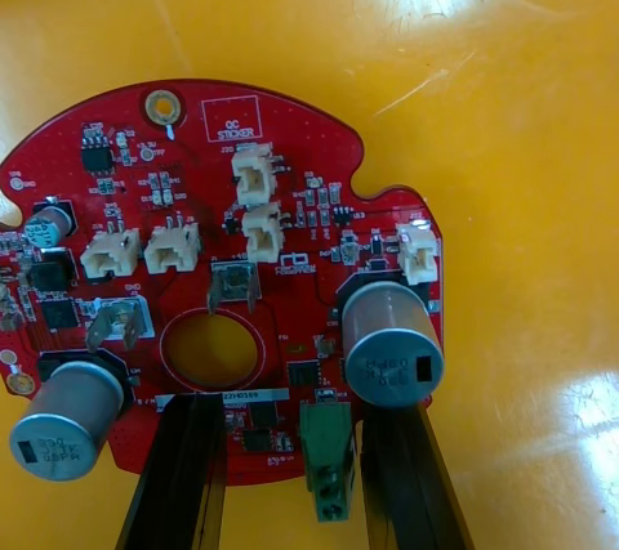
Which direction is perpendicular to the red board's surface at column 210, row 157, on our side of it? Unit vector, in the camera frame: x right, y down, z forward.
x=0.01, y=0.50, z=-0.86
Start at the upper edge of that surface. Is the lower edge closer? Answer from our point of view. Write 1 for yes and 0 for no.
0
